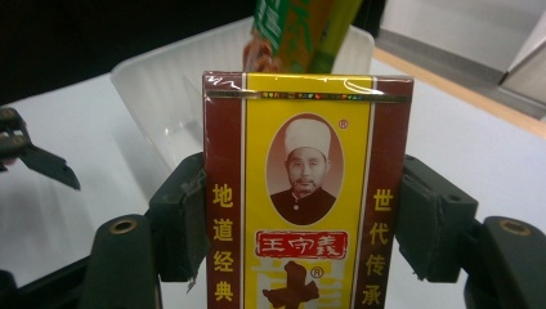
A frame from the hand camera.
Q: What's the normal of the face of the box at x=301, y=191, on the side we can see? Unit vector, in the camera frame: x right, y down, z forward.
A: (0.00, 0.17, -0.99)
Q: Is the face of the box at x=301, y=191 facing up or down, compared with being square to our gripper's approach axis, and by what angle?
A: Up by 8°.
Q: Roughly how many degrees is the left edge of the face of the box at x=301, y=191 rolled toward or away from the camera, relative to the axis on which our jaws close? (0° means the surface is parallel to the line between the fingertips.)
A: Away from the camera by 1°.
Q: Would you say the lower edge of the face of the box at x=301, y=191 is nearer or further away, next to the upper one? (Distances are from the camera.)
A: Further away.
